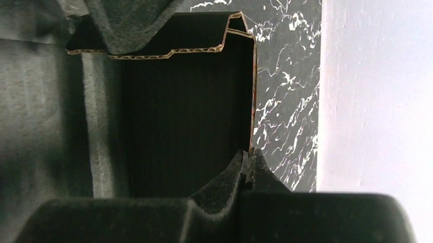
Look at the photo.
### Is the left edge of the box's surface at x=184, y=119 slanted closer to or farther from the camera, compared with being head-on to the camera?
farther

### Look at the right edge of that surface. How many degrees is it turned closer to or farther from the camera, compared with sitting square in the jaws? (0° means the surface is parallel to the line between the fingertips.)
closer by 13 deg

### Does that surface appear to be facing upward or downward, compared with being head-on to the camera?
down

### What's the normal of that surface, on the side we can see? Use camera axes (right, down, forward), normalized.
(-0.37, 0.21, -0.90)

